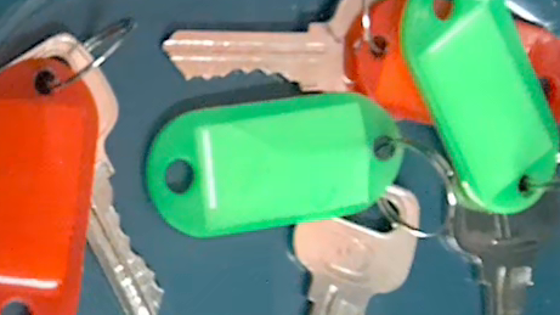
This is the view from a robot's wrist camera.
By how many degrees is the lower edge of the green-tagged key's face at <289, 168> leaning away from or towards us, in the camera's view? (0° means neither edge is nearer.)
away by 3 degrees
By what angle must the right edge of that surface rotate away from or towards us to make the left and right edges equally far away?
turn it towards us by 30 degrees
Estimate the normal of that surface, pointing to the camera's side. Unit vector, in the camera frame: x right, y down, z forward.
[0.49, 0.03, -0.87]
